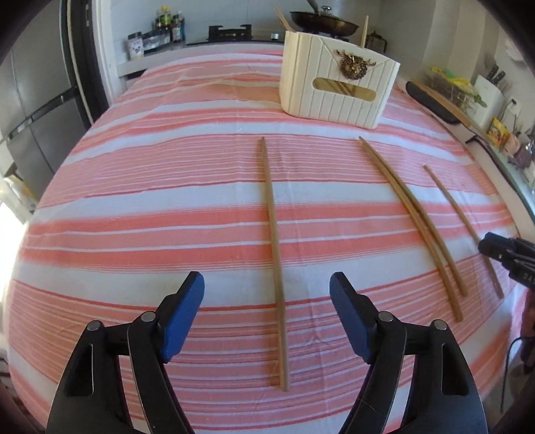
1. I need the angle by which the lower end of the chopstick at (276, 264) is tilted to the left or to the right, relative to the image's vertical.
5 degrees to the right.
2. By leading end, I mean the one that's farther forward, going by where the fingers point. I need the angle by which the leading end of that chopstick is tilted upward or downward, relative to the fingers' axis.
40 degrees upward.
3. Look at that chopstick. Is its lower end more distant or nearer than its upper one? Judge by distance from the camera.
Nearer.
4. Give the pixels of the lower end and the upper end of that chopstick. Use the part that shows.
(287, 391) and (264, 136)
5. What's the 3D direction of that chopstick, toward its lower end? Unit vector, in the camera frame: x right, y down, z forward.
(0.06, 0.81, -0.59)
